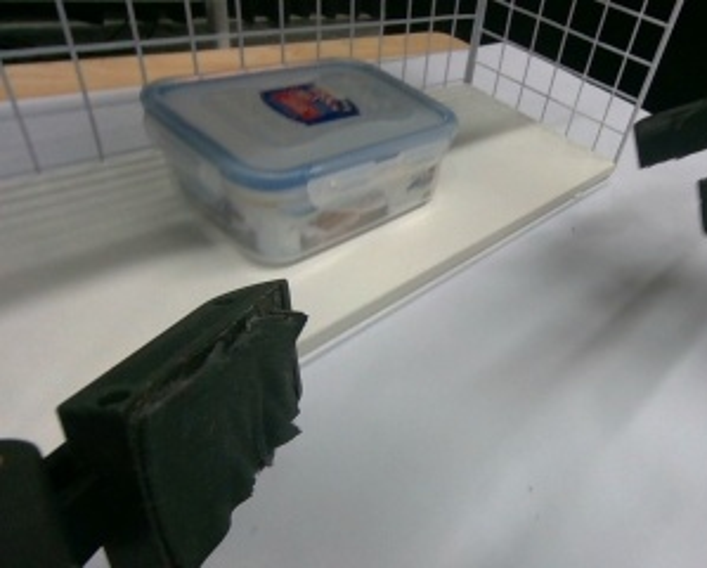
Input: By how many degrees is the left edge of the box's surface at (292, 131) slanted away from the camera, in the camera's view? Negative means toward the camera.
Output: -3
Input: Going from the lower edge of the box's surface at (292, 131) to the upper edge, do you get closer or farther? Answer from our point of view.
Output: Farther
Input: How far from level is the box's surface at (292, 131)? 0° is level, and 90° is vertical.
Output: 1 degree
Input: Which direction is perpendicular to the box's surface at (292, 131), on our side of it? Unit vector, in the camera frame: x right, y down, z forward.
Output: x=0.05, y=-0.72, z=-0.70
